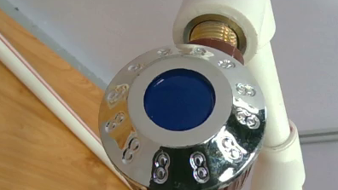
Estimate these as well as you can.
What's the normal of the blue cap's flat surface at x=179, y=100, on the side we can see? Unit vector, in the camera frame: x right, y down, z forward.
(-0.10, -0.56, -0.82)
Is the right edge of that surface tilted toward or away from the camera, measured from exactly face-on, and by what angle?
Toward by 5 degrees.
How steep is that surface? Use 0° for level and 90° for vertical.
72 degrees.
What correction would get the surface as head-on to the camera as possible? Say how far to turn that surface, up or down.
Turn it down by 33 degrees.
